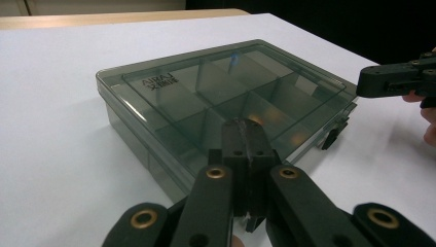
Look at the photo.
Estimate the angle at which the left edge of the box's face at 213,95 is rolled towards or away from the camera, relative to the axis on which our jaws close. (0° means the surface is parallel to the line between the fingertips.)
Towards by 12 degrees
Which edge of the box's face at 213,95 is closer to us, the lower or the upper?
Lower
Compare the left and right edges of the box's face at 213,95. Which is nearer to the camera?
Left
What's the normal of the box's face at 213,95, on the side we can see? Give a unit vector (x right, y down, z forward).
(0.21, -0.75, -0.63)
